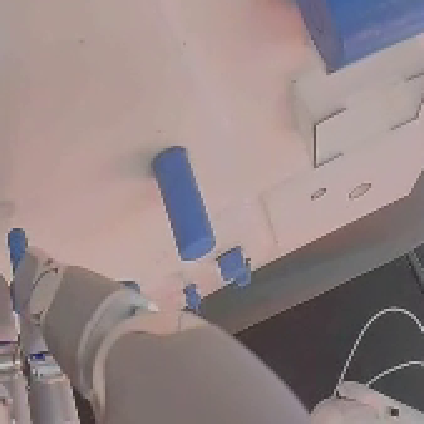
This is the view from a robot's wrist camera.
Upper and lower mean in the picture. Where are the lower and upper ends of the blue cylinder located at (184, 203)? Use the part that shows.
(202, 256) and (164, 150)
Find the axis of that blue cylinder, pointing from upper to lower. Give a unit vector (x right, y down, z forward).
(0.37, 0.84, -0.41)
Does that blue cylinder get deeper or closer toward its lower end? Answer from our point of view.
Closer.
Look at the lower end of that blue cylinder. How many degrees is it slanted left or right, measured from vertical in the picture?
Right by 19 deg.
